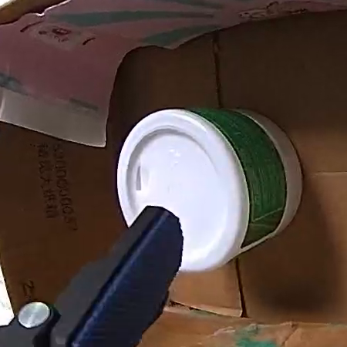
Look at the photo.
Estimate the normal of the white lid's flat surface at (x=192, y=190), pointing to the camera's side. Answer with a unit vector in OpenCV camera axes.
x=-0.67, y=0.12, z=-0.73
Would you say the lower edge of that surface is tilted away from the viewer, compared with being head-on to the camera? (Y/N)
Y
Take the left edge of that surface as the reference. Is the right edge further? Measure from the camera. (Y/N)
N
